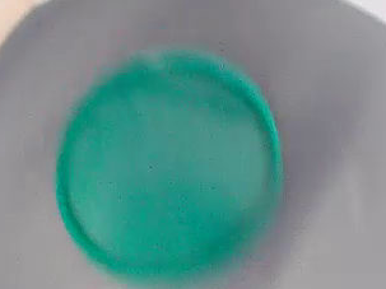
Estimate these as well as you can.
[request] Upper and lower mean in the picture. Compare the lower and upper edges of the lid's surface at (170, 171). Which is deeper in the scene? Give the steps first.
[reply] Normal (right, down, forward): [-0.12, -0.28, -0.95]
Result: the upper edge
